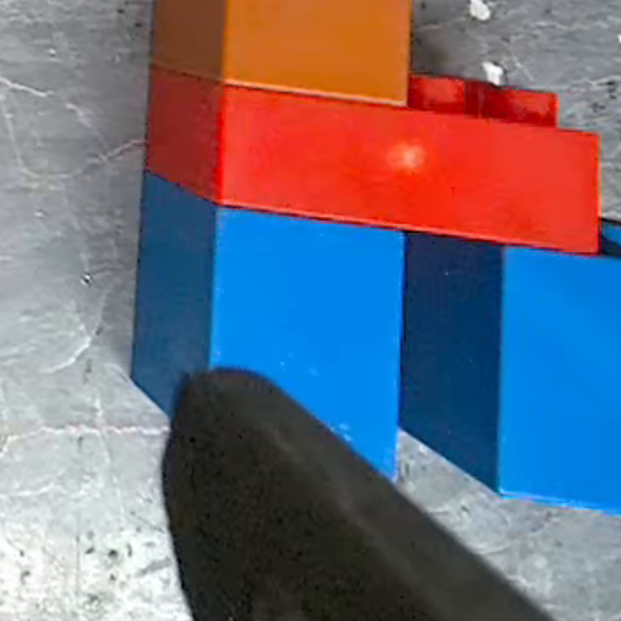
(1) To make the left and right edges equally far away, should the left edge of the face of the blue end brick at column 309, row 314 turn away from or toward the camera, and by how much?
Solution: turn it away from the camera by 26 degrees
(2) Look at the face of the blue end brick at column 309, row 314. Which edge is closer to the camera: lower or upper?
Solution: upper
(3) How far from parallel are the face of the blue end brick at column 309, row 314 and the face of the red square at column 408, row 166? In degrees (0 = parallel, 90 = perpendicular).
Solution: 1 degree
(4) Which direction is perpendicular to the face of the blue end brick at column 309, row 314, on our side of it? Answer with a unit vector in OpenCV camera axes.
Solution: [0.43, 0.22, -0.88]
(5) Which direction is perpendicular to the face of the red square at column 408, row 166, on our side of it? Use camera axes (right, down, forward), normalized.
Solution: [0.45, 0.21, -0.87]
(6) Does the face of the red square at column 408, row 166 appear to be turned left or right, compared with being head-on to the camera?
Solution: right
